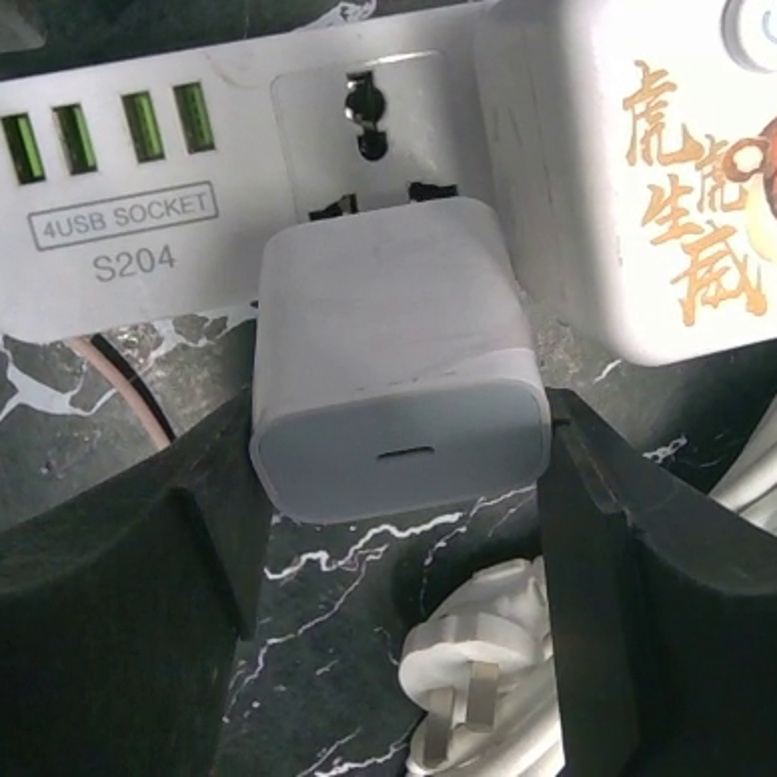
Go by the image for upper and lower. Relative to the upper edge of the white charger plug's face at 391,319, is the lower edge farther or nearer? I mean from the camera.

Nearer

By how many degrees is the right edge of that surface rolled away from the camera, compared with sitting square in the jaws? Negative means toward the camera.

-5

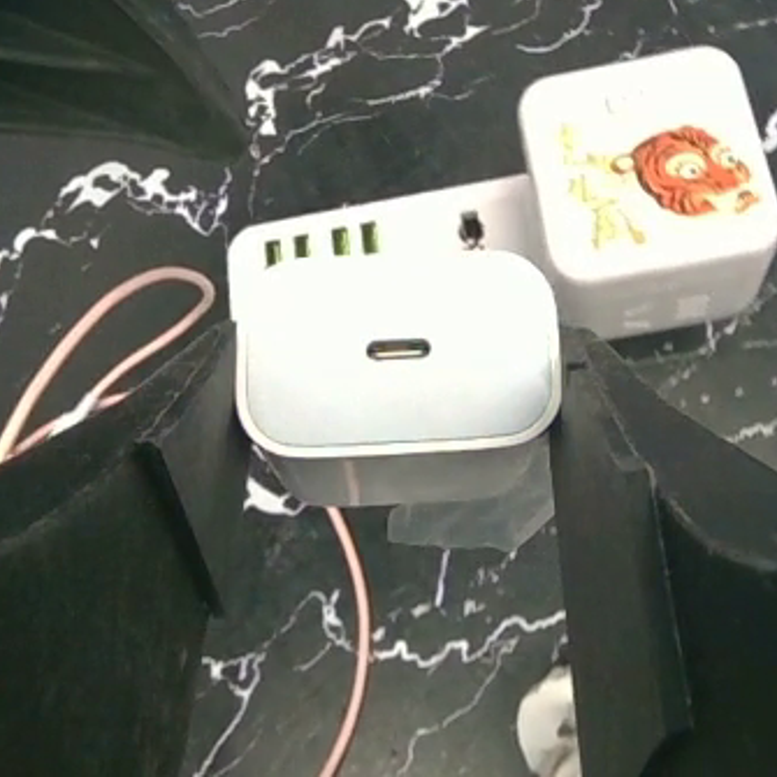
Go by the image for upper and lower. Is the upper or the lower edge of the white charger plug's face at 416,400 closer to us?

The lower edge

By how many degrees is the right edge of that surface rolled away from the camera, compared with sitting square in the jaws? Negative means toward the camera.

2

